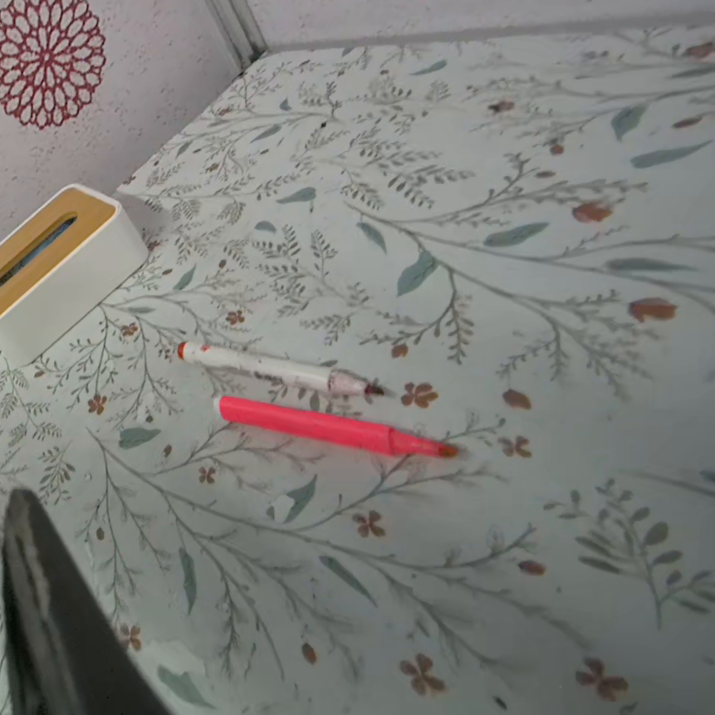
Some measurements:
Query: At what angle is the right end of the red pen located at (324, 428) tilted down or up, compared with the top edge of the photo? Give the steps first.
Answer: Ends: right (458, 455); left (215, 406)
Result: 11 degrees down.
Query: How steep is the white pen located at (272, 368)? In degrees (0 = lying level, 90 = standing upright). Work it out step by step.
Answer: Ends: right (384, 392); left (177, 348)
Axis, left to right (right, down, forward): [0.93, 0.11, -0.34]
Up: [-0.25, -0.62, -0.74]
Result: 3 degrees.
